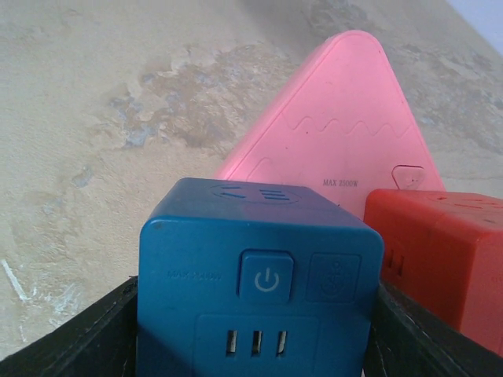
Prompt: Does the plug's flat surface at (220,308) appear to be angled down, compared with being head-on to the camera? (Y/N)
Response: Y

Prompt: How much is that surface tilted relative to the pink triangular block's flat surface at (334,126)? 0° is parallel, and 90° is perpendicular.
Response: 2 degrees

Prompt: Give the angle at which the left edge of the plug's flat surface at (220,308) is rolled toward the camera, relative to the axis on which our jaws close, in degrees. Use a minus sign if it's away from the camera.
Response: 7

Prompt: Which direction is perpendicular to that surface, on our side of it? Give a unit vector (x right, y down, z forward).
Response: x=0.10, y=0.15, z=-0.98

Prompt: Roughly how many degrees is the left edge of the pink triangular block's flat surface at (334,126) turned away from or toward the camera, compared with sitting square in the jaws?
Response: 8 degrees toward the camera

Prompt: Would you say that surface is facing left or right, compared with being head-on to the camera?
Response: Right

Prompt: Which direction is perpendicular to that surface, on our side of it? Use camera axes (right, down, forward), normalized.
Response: x=0.12, y=0.16, z=-0.98

